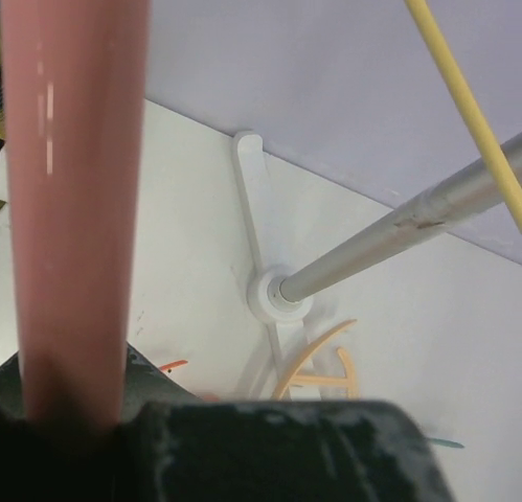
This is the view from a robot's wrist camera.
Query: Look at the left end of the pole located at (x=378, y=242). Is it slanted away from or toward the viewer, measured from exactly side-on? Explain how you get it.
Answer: Ends: left (x=282, y=294); right (x=499, y=178)
Axis, right to left (right, down, forward): [-0.28, 0.28, 0.92]
Result: Away from the viewer.
